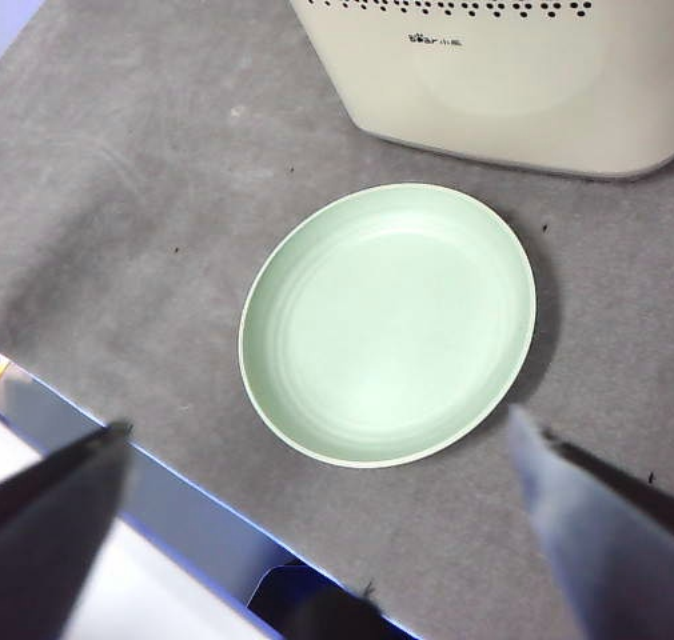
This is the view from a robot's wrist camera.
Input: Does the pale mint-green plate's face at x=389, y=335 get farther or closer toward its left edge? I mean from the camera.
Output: Farther
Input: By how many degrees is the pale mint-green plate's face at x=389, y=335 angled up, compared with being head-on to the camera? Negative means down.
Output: 23
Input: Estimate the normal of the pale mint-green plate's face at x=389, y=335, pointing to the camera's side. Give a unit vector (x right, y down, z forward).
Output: x=-0.35, y=-0.40, z=-0.84
